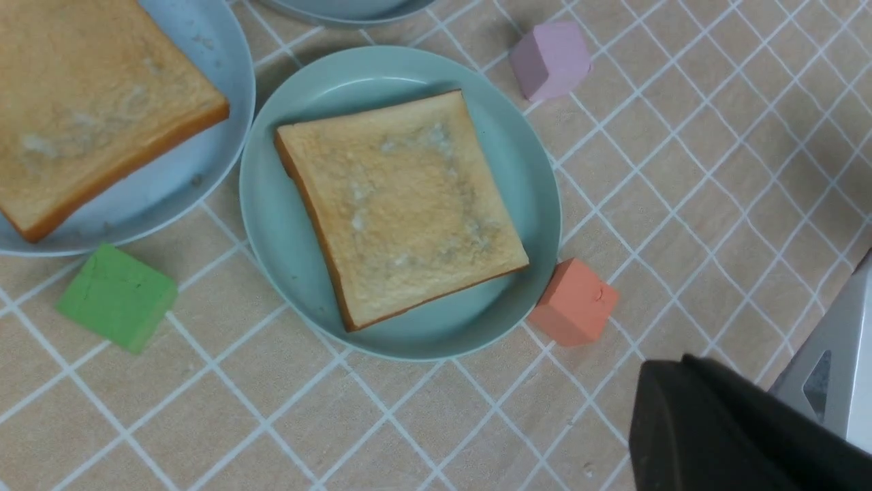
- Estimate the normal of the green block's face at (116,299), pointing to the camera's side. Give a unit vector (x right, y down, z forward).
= x=0.32, y=-0.26, z=-0.91
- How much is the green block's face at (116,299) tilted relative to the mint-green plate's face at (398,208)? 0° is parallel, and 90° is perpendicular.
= 1 degree
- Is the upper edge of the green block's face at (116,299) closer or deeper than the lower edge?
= Deeper
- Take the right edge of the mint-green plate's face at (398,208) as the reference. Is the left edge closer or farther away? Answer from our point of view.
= Closer
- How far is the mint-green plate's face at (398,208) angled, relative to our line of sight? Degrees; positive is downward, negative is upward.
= -20
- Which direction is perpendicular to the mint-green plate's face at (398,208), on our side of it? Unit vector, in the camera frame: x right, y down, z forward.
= x=0.31, y=-0.27, z=-0.91
